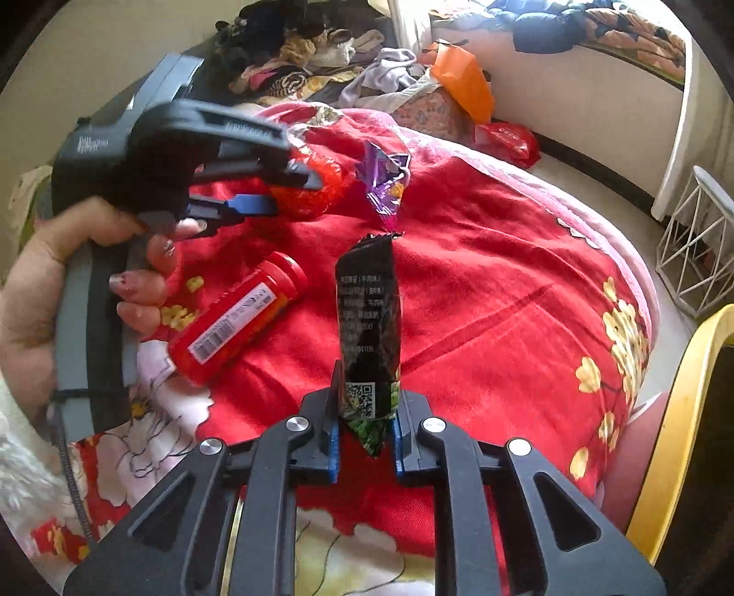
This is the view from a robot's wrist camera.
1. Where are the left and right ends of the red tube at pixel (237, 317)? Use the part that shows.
(179, 372) and (298, 264)
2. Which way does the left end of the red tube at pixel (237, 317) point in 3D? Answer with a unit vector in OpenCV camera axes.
[-0.62, 0.64, -0.46]
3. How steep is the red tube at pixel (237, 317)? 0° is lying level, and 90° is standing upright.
5°
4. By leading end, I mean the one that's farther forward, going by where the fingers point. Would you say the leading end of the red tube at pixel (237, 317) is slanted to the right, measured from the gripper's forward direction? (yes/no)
Yes
